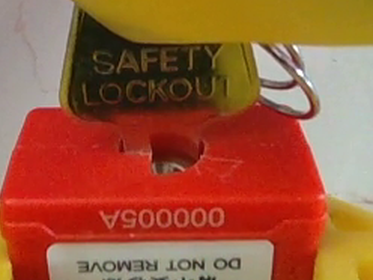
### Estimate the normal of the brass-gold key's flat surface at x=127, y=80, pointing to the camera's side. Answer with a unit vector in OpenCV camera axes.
[0.01, 0.36, -0.93]

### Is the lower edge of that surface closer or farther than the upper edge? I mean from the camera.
farther

